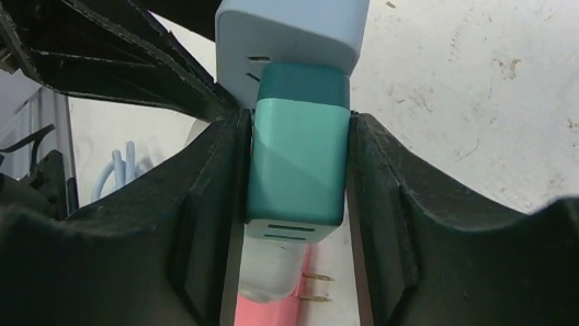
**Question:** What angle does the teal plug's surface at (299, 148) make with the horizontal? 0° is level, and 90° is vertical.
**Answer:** 44 deg

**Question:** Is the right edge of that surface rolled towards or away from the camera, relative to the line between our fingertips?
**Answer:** away

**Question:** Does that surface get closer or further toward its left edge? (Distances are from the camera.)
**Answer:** closer

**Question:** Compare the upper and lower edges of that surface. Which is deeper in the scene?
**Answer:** upper

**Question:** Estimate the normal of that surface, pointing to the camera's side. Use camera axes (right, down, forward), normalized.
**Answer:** [0.12, -0.22, -0.97]

